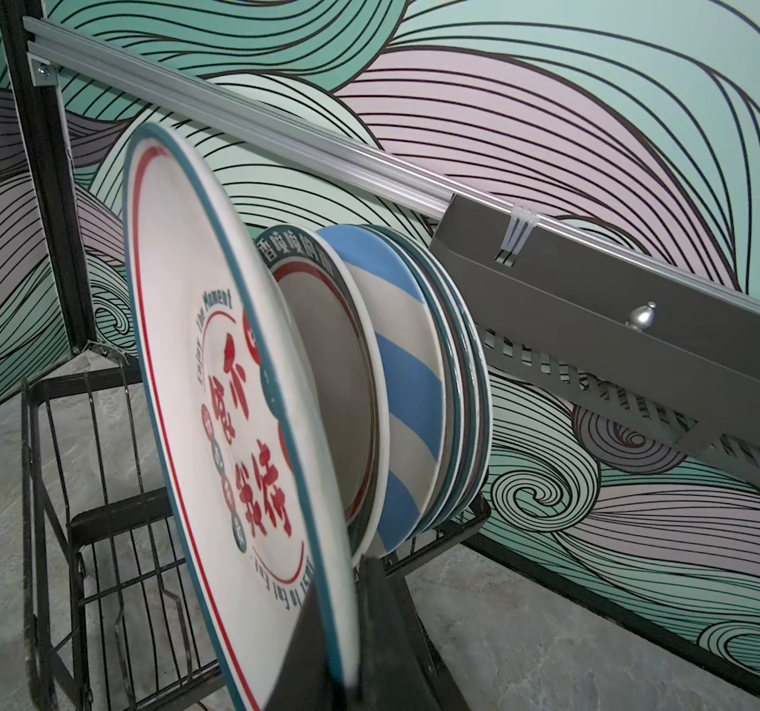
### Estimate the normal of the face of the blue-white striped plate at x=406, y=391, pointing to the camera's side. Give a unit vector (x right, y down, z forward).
x=-0.66, y=0.02, z=-0.75

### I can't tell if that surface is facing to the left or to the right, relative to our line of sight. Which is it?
left

